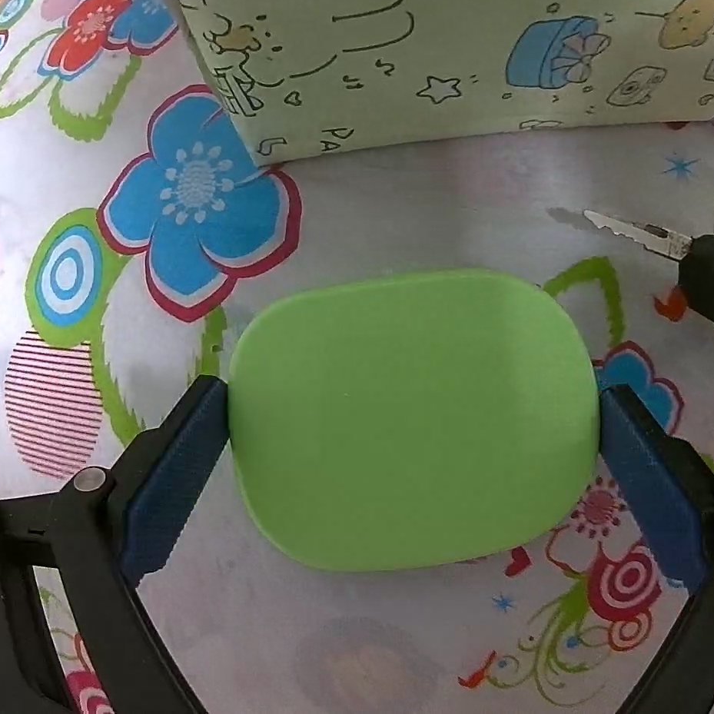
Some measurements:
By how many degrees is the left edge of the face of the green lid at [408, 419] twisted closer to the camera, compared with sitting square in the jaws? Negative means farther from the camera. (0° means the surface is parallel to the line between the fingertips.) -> -1
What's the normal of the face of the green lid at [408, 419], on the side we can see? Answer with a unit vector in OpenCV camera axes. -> (-0.11, -0.04, -0.99)
